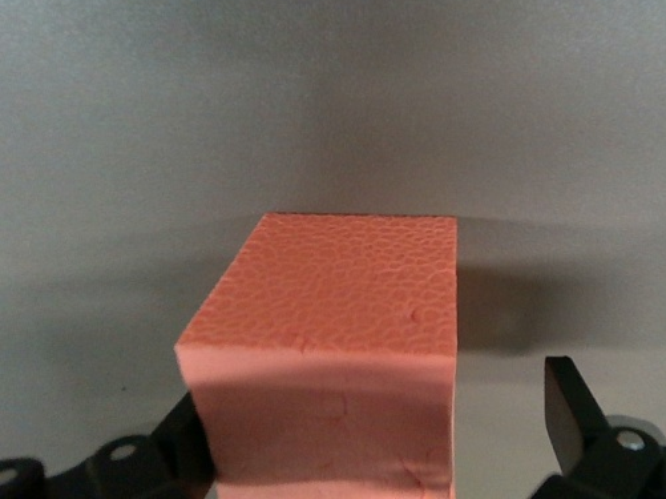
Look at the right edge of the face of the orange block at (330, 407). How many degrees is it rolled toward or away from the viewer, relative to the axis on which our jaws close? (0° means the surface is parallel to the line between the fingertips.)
toward the viewer by 4 degrees
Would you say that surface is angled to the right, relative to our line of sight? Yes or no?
no
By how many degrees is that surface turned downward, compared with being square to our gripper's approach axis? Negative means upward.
18
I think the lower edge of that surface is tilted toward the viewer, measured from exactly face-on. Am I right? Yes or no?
no
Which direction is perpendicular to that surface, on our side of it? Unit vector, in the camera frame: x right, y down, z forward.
x=-0.22, y=0.53, z=-0.82
